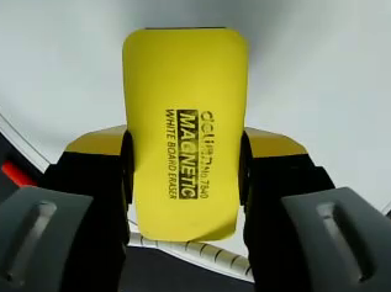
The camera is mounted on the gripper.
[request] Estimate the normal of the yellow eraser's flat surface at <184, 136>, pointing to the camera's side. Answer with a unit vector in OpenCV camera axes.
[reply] x=0.03, y=0.41, z=-0.91
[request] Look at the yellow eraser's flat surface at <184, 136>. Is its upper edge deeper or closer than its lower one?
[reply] Closer
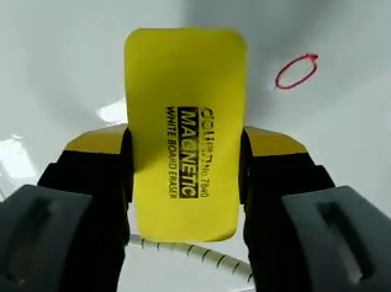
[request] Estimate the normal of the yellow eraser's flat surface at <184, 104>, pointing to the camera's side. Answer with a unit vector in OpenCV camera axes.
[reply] x=0.03, y=0.29, z=-0.96
